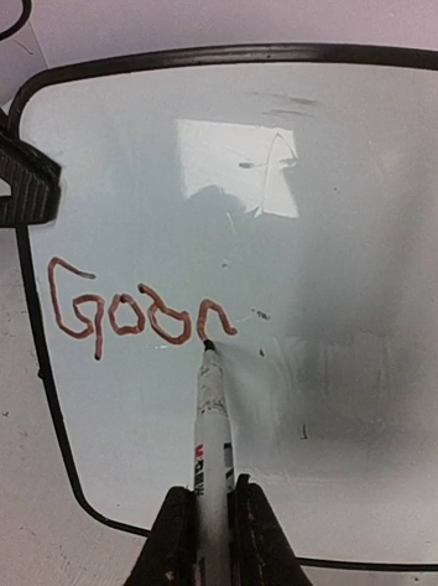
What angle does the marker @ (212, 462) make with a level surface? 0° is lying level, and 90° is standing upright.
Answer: 25°
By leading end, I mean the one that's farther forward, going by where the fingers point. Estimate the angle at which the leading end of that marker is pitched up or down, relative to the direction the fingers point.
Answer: 1° down
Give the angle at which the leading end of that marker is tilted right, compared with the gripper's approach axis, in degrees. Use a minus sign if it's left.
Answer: -1
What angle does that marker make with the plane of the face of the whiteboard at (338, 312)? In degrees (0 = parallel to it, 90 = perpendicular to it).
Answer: 74°
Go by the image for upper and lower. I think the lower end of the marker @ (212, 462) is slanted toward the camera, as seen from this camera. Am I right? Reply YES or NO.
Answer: YES
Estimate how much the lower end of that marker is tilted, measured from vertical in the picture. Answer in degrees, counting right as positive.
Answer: 1
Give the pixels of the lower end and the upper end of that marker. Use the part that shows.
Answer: (215, 585) and (210, 340)
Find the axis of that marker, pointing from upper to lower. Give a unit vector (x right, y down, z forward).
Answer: [0.03, 0.44, -0.90]
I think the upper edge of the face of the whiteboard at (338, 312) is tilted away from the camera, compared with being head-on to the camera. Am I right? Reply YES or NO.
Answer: NO
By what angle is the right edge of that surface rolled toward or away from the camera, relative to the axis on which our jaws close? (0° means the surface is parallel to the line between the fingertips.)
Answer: 14° toward
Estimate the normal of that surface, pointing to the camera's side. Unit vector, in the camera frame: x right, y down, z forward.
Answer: [-0.23, 0.35, -0.91]
